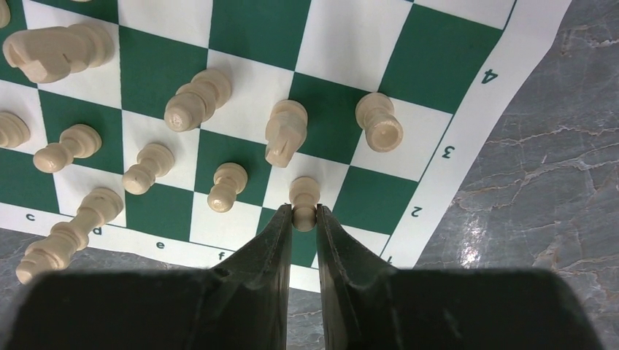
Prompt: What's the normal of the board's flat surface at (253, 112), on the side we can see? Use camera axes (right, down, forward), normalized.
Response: [-0.03, 0.51, -0.86]

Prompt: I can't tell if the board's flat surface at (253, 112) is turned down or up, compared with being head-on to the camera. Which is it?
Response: Down

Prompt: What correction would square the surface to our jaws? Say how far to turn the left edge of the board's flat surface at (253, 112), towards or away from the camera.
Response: Turn it towards the camera by 2 degrees

